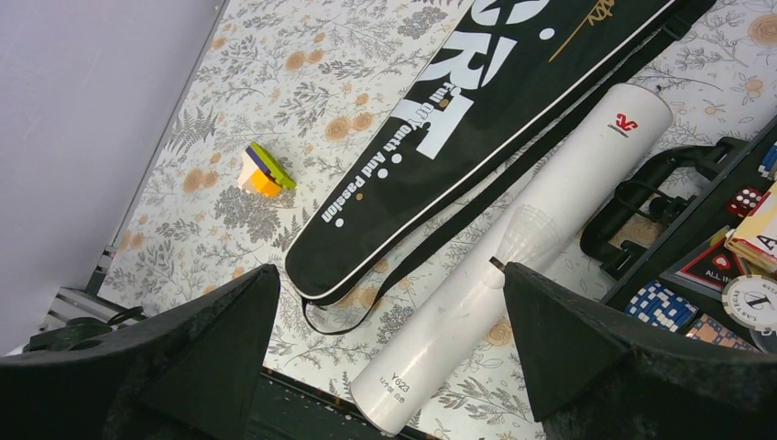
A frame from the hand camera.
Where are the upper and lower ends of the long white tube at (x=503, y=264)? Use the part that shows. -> (x=652, y=93) and (x=368, y=419)
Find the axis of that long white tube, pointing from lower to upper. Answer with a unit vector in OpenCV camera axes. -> (0.66, -0.75, -0.01)
